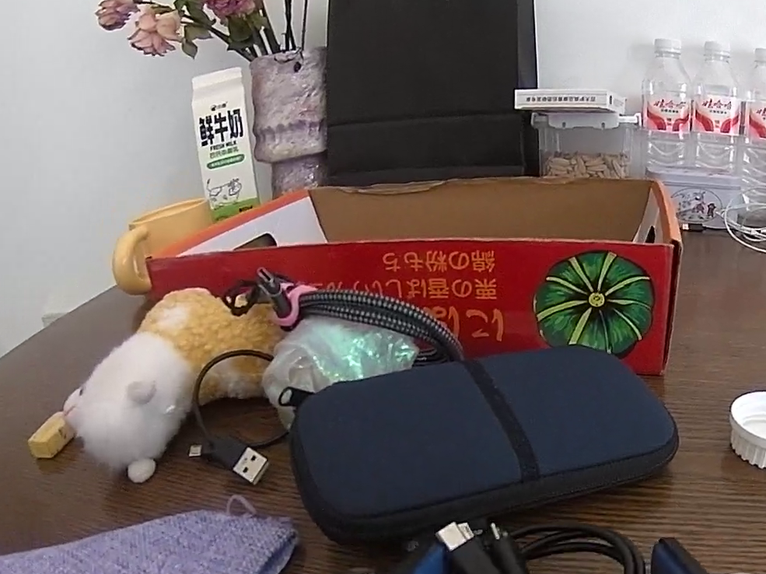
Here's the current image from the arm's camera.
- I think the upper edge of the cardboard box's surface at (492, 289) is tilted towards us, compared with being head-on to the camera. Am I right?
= yes
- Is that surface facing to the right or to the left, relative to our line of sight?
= to the left
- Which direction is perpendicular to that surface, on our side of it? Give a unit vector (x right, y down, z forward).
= (-0.37, 0.36, -0.86)
